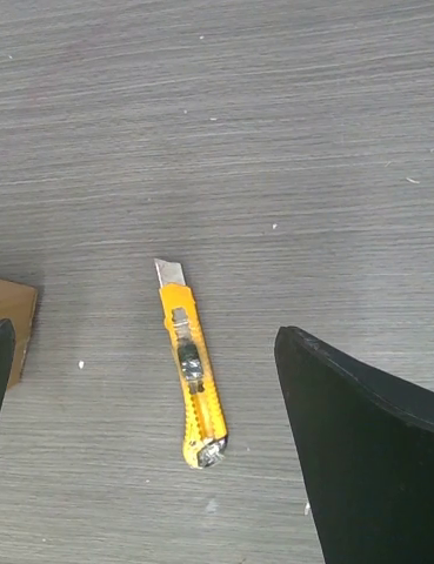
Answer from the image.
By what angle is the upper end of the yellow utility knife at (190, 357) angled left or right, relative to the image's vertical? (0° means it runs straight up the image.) Left by 13 degrees.
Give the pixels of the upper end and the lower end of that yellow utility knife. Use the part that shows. (166, 256) and (216, 465)
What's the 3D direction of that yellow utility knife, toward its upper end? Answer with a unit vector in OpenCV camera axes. (-0.24, -0.97, 0.06)
